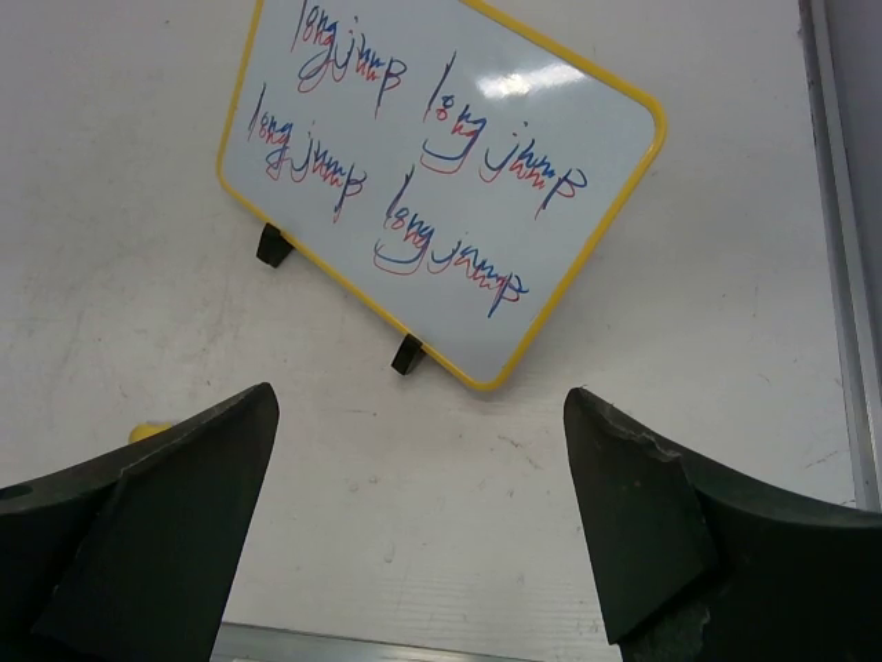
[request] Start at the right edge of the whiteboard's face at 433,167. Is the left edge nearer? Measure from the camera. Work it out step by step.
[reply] Normal (right, down, forward): x=-0.49, y=0.25, z=-0.84
Result: No
